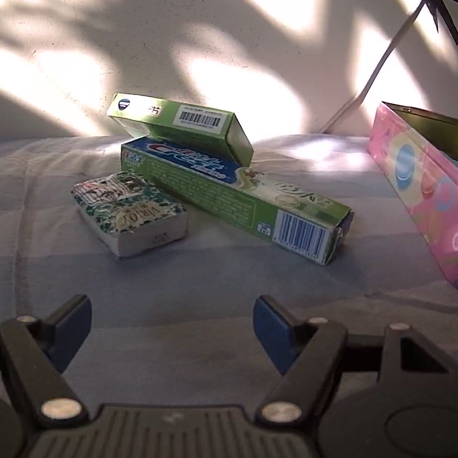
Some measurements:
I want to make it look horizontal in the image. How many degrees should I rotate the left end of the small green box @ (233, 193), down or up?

Turn it down by 23°.

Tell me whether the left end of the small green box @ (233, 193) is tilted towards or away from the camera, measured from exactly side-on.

Away.

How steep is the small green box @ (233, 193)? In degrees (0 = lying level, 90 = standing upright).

0°.

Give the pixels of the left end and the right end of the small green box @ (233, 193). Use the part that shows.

(121, 147) and (342, 242)

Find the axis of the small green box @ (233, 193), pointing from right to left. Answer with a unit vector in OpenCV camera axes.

[-0.81, -0.40, 0.42]

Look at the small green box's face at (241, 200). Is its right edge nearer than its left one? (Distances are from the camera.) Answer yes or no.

Yes.

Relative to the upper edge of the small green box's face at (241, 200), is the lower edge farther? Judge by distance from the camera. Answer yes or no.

Yes.

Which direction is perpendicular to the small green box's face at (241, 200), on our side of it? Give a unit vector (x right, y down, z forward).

[-0.56, 0.38, -0.74]

